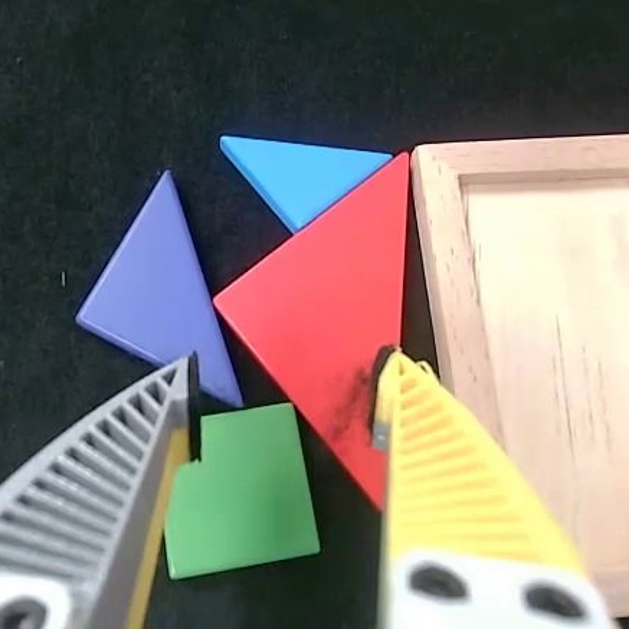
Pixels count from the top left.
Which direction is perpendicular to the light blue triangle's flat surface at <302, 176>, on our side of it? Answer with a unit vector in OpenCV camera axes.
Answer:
(0.14, -0.17, -0.98)
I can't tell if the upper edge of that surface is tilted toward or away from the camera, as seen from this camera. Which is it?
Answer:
away
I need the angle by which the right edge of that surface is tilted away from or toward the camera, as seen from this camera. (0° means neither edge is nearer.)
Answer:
8 deg away
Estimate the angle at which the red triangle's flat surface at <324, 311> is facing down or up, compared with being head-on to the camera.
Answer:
12 deg up
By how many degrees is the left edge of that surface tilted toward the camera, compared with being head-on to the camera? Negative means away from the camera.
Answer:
10
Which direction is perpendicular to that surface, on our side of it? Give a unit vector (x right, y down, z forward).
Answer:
(0.15, -0.19, -0.97)
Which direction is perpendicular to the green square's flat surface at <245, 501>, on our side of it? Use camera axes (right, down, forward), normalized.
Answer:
(0.14, -0.20, -0.97)
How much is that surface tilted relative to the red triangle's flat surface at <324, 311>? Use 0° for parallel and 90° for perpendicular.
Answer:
1 deg
